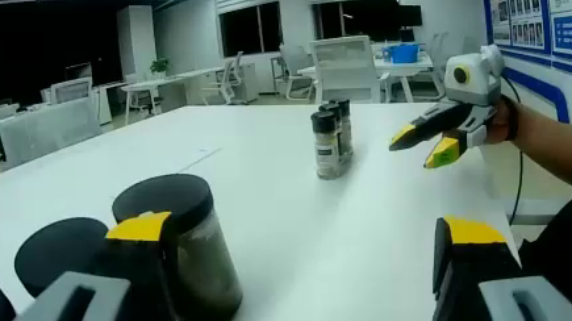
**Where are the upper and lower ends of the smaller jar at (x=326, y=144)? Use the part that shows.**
(x=322, y=110) and (x=330, y=179)

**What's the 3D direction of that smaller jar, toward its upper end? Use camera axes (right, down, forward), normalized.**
(-0.14, -0.94, -0.31)

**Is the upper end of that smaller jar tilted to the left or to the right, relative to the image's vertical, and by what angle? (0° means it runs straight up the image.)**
6 degrees left.

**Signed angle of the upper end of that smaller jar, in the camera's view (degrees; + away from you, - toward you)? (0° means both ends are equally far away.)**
-16

